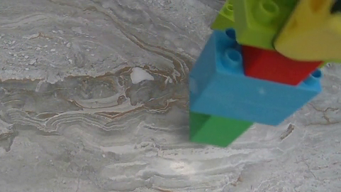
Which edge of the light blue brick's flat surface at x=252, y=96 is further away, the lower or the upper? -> The lower edge
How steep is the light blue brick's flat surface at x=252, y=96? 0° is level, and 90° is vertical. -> 90°
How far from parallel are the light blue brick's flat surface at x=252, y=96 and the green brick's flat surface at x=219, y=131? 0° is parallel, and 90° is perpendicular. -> 5°
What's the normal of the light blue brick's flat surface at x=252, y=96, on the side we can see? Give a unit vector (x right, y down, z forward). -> [-0.08, 0.77, -0.63]
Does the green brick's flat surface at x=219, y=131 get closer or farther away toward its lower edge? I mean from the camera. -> Farther away
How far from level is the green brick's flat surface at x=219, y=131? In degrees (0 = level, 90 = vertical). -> 85°
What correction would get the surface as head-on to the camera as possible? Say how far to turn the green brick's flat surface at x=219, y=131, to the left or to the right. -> Turn it 4° to the right
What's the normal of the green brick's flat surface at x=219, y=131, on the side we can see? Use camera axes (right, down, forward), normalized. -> [-0.09, 0.82, -0.57]
